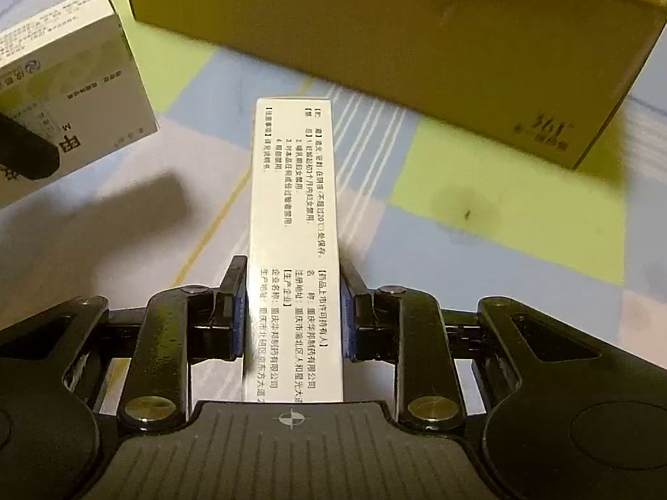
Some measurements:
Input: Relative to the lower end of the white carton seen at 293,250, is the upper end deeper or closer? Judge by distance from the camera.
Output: deeper
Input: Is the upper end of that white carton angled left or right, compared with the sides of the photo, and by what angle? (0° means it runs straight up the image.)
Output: 0°
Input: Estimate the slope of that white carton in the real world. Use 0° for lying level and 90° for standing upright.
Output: 3°
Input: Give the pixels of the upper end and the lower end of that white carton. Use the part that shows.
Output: 294,97 and 292,402
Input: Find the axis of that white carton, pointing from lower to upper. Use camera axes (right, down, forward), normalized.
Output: (-0.03, -0.92, 0.39)
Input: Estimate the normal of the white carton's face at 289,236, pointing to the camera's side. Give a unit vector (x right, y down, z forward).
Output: (0.07, -0.39, -0.92)
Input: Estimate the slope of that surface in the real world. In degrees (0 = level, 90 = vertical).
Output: 3°
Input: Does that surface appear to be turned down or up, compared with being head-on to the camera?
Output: up
